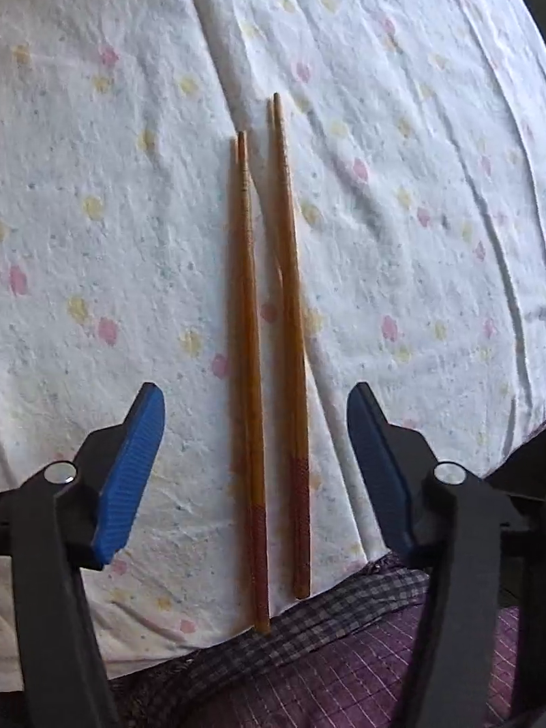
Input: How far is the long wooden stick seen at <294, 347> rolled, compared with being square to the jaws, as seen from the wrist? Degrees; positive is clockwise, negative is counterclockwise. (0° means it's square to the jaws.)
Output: -4
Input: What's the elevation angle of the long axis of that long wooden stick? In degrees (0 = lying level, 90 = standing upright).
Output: 0°.
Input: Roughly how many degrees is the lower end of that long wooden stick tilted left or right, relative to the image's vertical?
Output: 3° right.
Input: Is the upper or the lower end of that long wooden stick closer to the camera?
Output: The upper end.
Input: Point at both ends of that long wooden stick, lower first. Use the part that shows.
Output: <301, 598> and <277, 93>
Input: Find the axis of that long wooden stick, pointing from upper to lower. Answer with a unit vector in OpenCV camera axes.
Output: [0.05, 0.98, 0.20]
